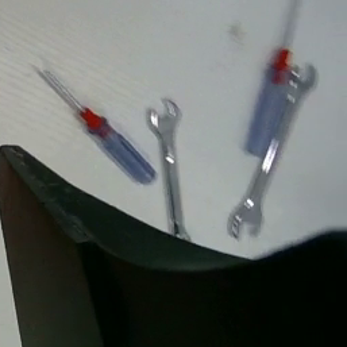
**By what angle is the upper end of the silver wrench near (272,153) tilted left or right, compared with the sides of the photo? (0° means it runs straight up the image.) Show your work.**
Ends: upper (309,64); lower (237,238)
Result: 23 degrees right

